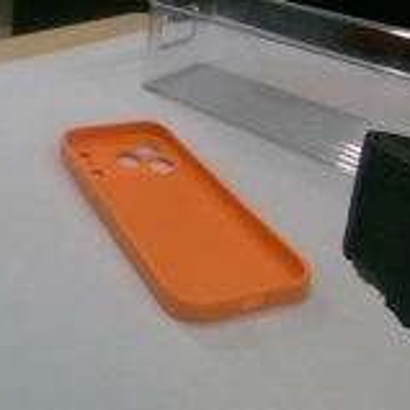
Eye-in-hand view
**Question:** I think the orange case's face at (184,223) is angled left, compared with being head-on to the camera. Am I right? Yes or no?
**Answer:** no

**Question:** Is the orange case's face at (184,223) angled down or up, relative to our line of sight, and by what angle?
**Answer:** 52 degrees up

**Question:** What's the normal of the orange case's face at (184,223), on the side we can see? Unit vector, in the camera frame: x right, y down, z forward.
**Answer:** (0.18, -0.80, -0.58)

